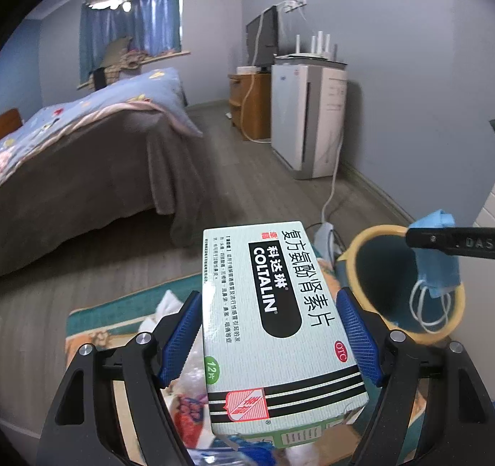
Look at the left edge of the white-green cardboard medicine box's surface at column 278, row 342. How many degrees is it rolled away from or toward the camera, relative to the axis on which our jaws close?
0 deg.

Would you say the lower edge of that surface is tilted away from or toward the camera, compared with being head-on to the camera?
Toward.

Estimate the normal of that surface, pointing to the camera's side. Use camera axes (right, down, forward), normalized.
x=-0.06, y=-0.74, z=-0.67

